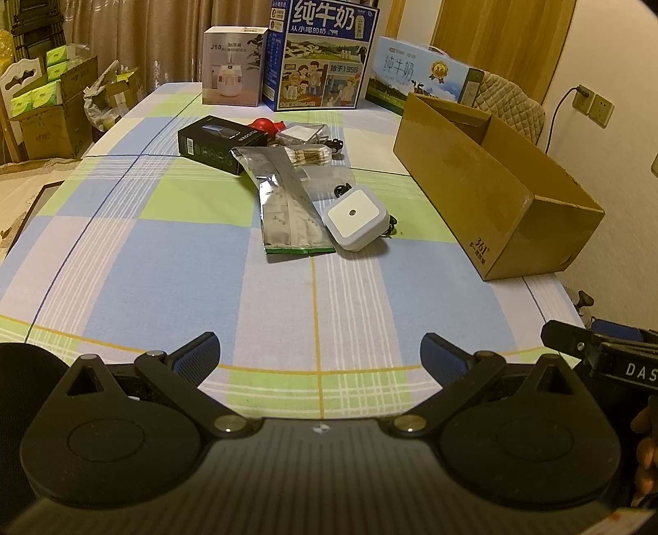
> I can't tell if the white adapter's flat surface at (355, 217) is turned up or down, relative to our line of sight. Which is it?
up
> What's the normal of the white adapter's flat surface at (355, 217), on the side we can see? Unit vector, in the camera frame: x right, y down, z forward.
(-0.31, -0.35, -0.89)
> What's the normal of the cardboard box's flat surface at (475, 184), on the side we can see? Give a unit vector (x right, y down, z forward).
(-0.96, 0.07, -0.26)
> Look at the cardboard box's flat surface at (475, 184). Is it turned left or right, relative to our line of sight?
left
